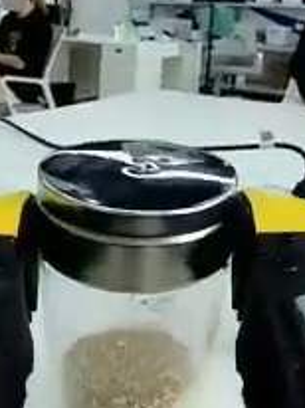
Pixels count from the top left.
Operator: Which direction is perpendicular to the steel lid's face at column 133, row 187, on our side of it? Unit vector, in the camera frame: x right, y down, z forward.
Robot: [0.06, -0.84, -0.53]
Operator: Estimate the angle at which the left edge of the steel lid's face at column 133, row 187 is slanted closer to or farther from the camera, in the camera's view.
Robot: closer by 5°
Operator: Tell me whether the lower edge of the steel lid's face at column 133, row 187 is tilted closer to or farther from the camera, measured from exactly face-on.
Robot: closer
